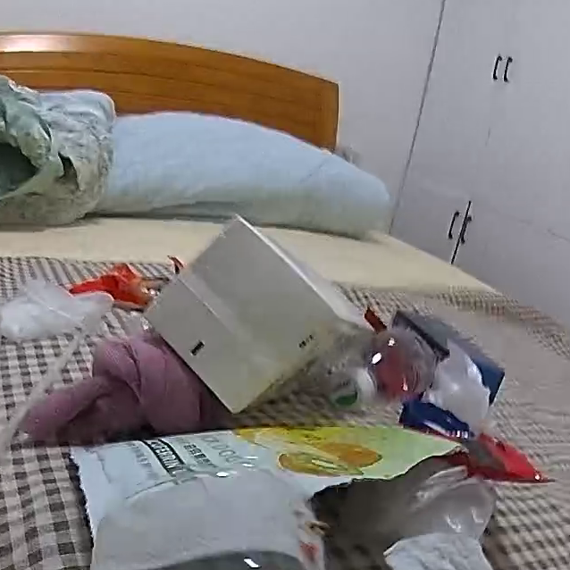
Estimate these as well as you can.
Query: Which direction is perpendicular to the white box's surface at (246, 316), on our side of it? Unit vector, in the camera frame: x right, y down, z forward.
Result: x=-0.26, y=-0.11, z=-0.96
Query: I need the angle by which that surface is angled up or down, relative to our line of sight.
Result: Up by 3 degrees
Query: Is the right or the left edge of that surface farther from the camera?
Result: The left edge
